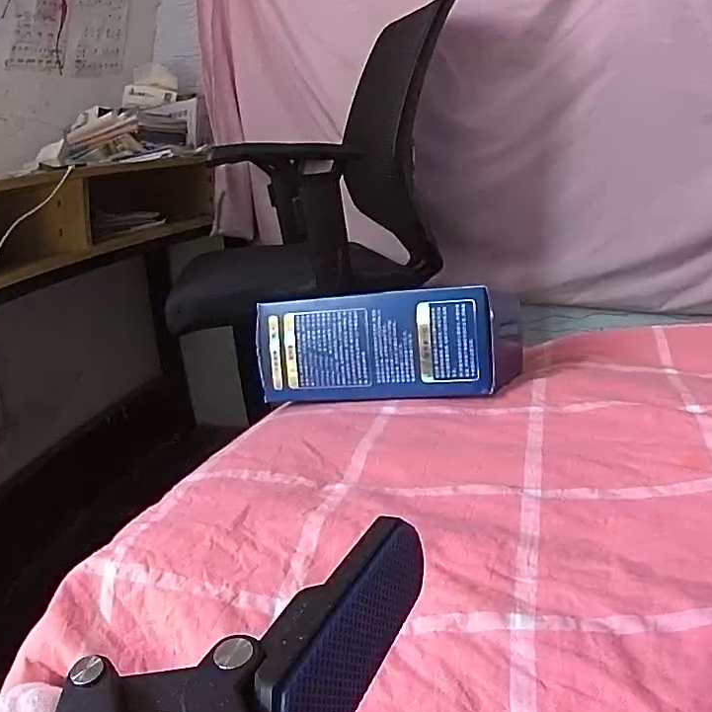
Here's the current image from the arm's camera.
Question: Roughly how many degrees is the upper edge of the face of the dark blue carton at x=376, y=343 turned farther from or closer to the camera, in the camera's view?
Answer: Closer to the camera by 5°

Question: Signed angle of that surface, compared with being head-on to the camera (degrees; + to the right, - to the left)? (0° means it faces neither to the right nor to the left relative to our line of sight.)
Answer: -21

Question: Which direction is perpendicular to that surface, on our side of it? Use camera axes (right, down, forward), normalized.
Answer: (-0.39, 0.11, -0.92)

